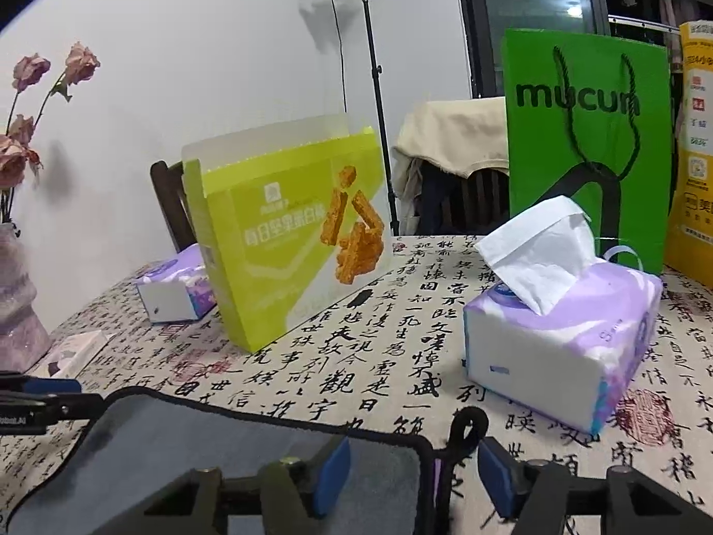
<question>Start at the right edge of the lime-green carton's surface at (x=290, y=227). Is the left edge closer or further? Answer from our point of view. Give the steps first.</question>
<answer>Normal (right, down, forward): [0.70, 0.17, -0.69]
Result: Closer.</answer>
